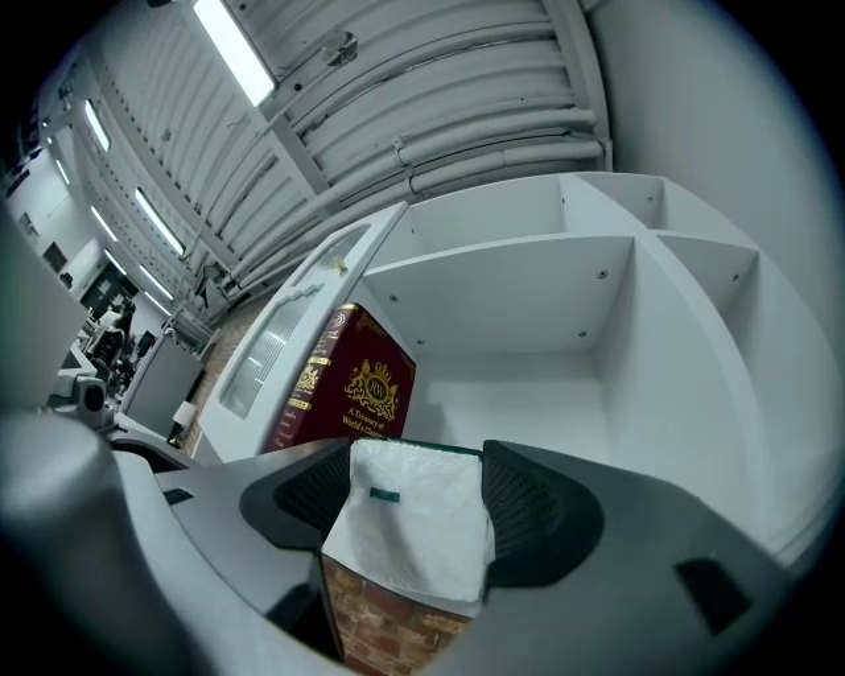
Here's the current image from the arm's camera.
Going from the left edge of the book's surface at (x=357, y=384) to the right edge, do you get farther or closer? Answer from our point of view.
Farther

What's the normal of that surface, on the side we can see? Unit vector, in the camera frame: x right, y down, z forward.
x=0.87, y=-0.15, z=-0.48

